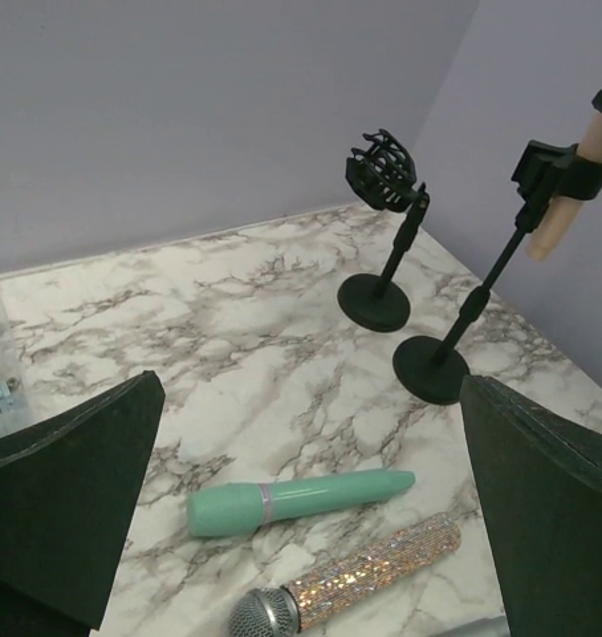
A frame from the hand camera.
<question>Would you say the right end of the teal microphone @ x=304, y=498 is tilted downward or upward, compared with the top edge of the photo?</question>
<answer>Upward.</answer>
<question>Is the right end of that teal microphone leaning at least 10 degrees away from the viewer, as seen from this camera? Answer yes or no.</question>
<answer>Yes.</answer>
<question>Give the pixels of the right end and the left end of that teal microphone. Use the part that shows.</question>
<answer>x=414, y=478 and x=188, y=518</answer>
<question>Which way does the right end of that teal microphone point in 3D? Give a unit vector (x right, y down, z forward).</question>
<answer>x=0.90, y=0.01, z=0.44</answer>
